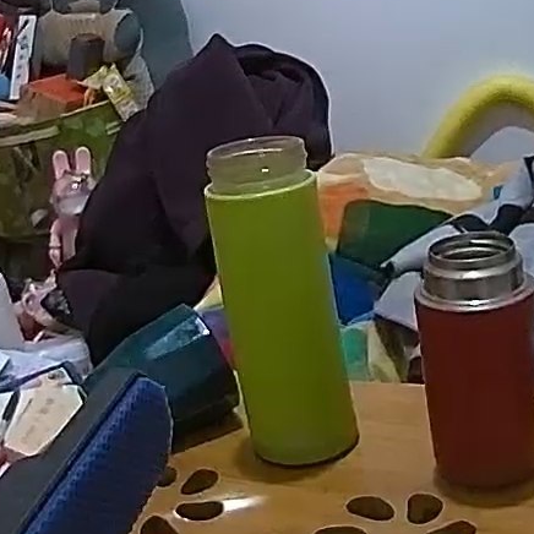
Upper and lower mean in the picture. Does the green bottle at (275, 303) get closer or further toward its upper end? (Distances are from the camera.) Closer.
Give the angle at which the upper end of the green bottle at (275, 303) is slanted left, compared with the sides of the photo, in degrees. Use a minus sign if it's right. 10
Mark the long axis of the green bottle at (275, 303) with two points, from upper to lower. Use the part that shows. (249, 139) and (309, 465)
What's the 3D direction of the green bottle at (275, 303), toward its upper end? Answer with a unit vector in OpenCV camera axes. x=-0.16, y=-0.94, z=-0.30
